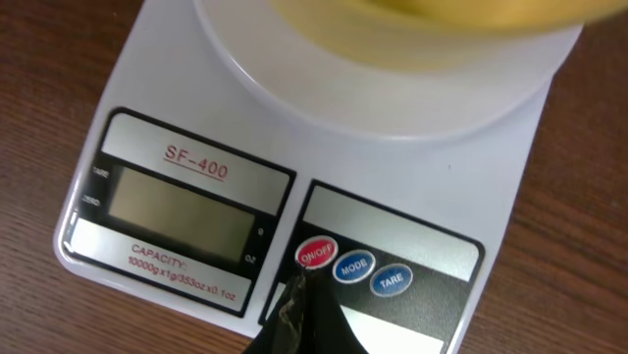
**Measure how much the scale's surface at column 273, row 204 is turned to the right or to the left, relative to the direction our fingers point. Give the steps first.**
Normal (right, down, forward): [0.02, 0.01, -1.00]
Fingers: [0.00, -0.44, 0.90]
Result: 2 degrees to the right

